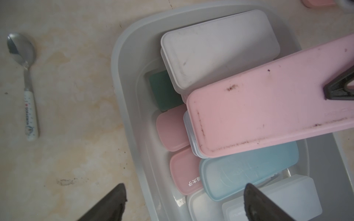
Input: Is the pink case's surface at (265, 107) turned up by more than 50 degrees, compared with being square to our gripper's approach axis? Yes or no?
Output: No.
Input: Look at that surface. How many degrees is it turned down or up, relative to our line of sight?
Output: 6 degrees up.
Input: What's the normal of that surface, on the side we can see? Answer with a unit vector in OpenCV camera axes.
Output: [-0.23, -0.08, -0.97]
